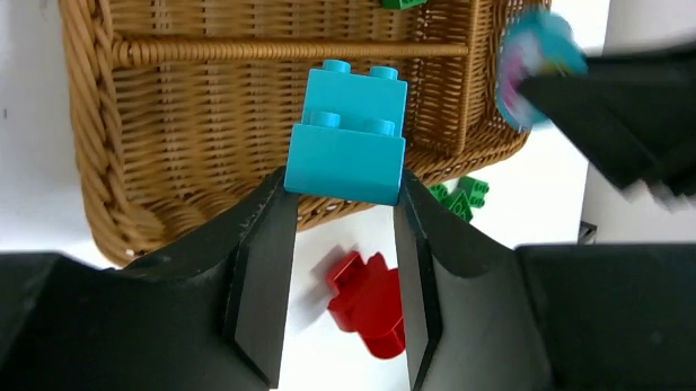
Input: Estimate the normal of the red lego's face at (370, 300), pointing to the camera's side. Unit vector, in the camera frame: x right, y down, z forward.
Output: x=-0.35, y=-0.70, z=-0.62
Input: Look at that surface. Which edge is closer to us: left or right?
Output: Right
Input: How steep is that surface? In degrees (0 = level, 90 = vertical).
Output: 88°
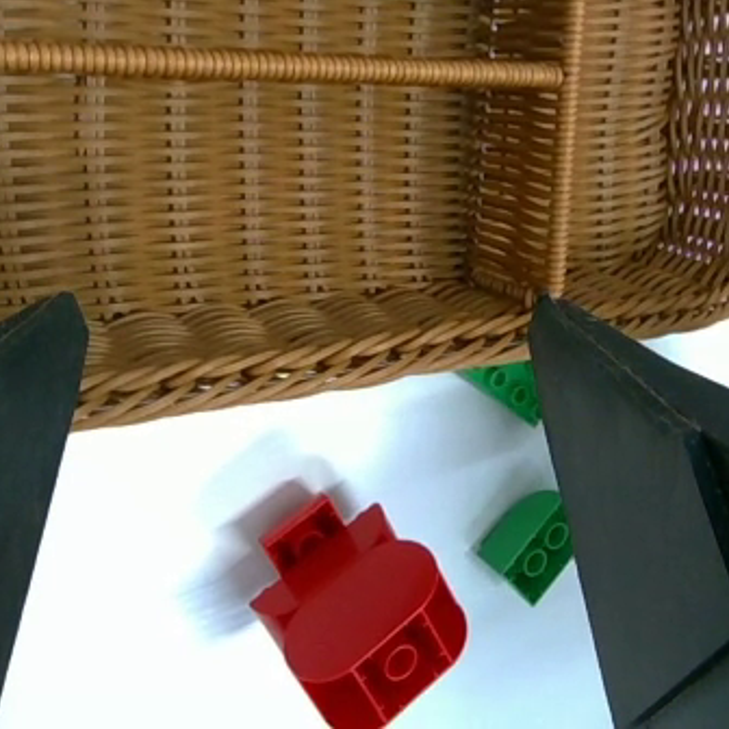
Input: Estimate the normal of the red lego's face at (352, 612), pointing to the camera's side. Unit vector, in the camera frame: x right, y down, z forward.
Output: x=-0.41, y=-0.76, z=-0.50
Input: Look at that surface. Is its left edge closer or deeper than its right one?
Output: Deeper
